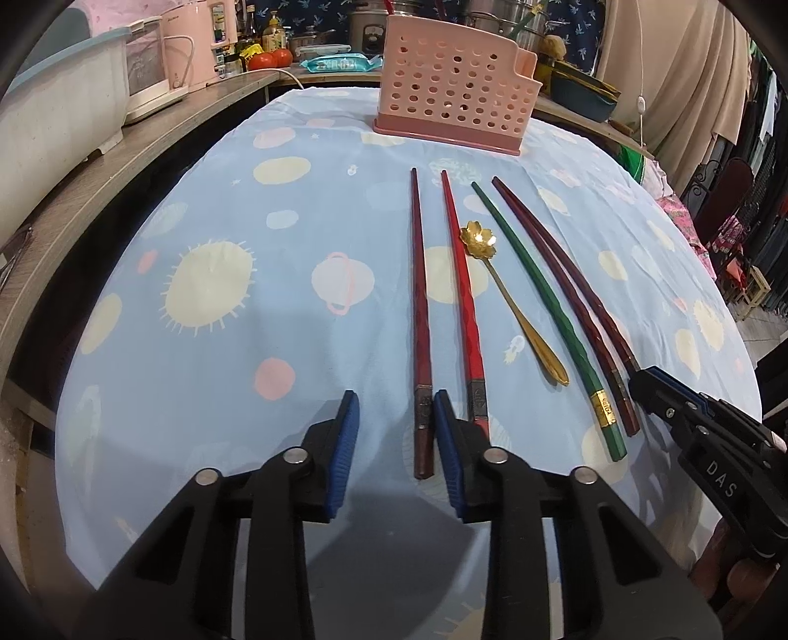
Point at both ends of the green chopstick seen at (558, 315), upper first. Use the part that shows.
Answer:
(472, 182) and (620, 459)
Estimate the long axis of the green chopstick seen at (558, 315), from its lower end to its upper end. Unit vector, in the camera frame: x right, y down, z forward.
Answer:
[-0.19, -0.80, 0.56]
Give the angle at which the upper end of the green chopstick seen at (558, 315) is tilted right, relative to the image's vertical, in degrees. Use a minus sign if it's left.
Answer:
-28
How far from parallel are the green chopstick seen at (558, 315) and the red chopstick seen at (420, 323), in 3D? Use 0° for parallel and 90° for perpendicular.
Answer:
12 deg
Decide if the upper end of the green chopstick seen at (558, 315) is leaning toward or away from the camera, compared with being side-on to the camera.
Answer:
Away from the camera
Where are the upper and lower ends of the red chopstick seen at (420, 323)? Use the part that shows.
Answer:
(413, 168) and (423, 479)
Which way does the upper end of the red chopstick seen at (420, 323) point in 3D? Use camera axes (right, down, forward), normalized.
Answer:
[0.03, -0.81, 0.58]
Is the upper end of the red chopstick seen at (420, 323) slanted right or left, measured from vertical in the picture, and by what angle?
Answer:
2 deg left
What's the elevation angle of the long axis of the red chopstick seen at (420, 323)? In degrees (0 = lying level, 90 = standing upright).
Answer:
1 deg
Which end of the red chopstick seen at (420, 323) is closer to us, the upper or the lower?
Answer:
The lower end
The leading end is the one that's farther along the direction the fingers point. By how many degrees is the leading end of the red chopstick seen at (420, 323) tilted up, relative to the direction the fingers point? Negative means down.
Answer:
39
